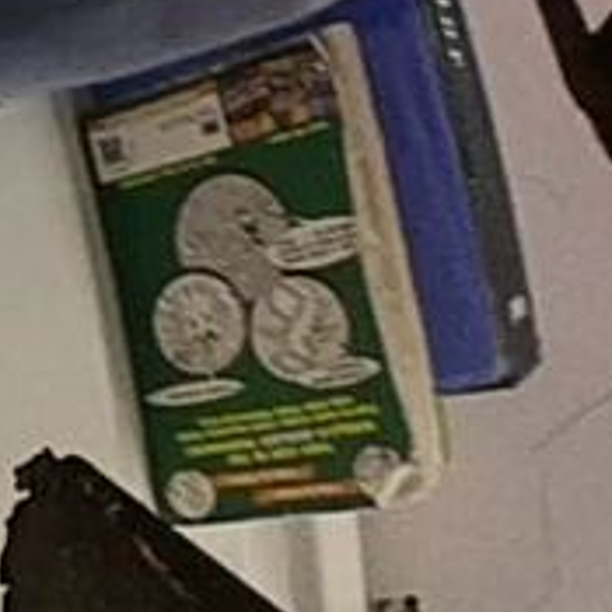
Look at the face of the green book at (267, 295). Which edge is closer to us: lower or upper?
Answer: upper
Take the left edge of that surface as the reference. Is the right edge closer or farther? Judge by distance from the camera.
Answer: closer
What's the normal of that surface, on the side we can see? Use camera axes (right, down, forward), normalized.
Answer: (-0.32, 0.23, -0.92)
